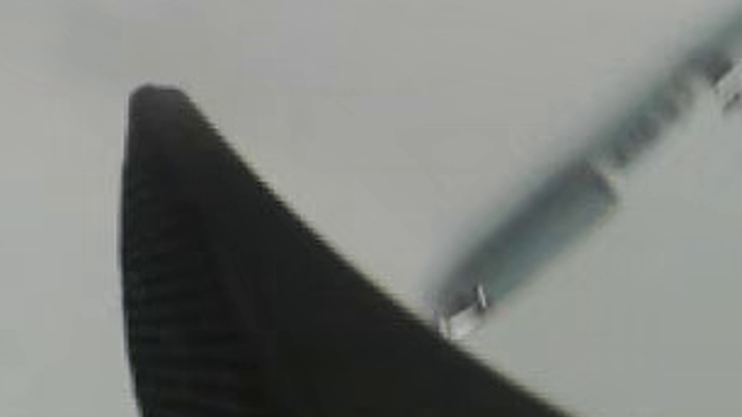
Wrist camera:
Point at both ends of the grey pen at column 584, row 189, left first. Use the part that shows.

column 434, row 324 and column 741, row 47

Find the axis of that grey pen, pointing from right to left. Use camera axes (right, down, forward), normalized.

[-0.73, 0.68, 0.05]

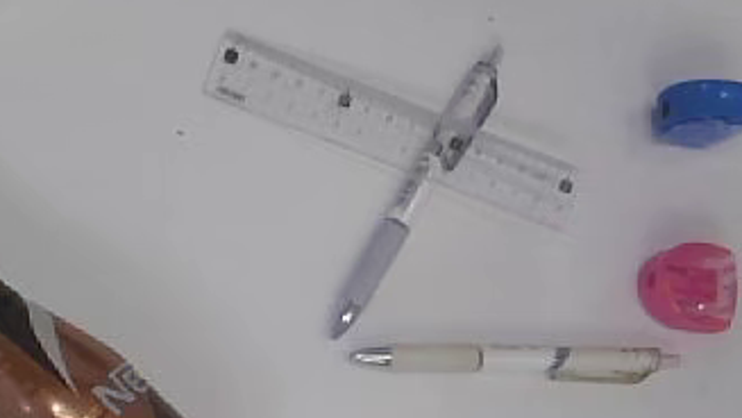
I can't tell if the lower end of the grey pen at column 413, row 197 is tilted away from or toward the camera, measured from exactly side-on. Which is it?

Toward the camera

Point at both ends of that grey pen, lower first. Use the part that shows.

column 330, row 336 and column 502, row 49

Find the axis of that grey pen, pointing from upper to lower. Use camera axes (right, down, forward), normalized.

[-0.48, 0.79, -0.39]

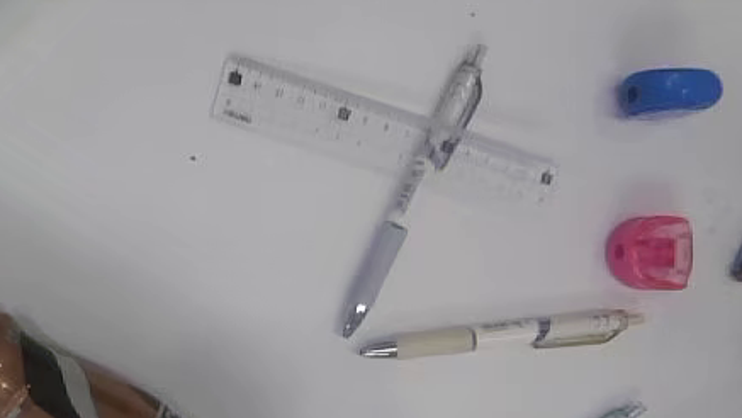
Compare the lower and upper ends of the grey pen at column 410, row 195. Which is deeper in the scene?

The upper end

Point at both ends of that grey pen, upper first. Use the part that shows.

column 485, row 47 and column 340, row 334

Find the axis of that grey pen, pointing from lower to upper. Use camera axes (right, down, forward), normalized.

[0.44, -0.87, 0.22]

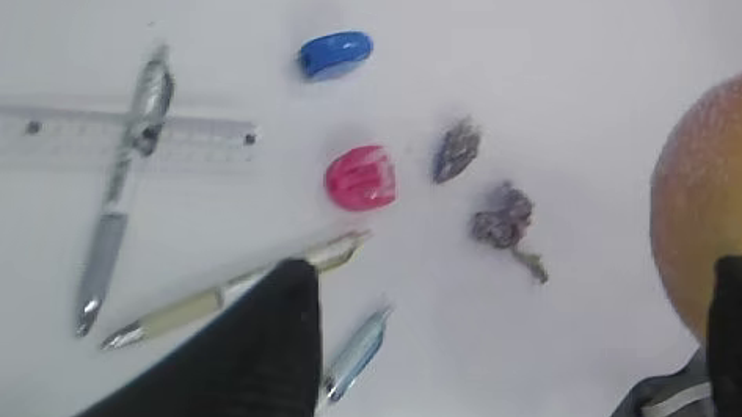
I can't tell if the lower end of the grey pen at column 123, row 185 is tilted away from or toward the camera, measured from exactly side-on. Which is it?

Toward the camera

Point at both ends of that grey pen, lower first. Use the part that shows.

column 77, row 336 and column 165, row 46

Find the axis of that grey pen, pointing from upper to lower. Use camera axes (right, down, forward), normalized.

[-0.13, 0.94, -0.32]

